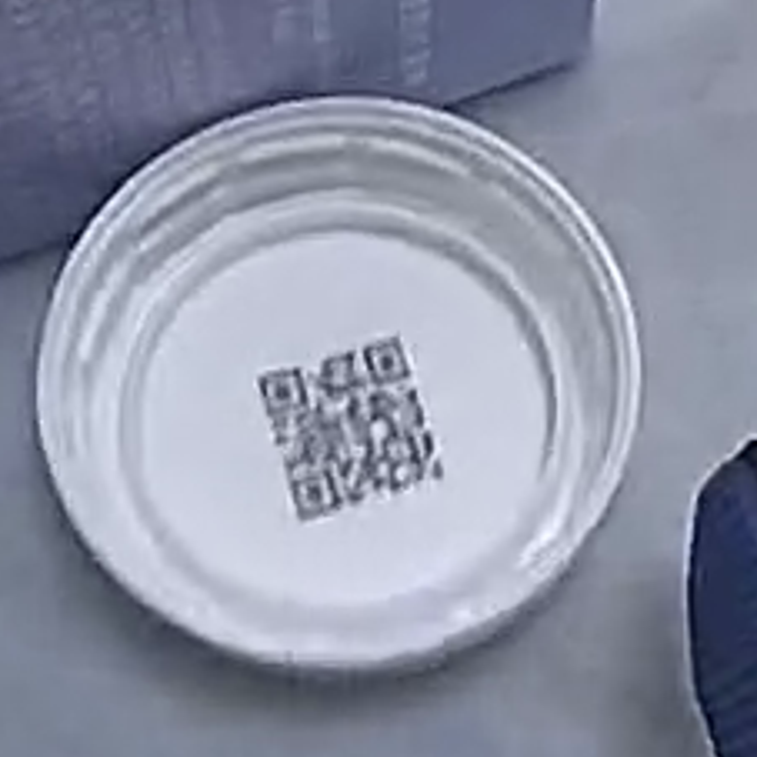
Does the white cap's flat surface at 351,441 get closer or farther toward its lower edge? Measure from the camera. closer
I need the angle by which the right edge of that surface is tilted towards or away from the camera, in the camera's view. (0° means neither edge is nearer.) 3° towards
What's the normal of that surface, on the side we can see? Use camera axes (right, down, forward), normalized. [-0.04, -0.37, -0.93]
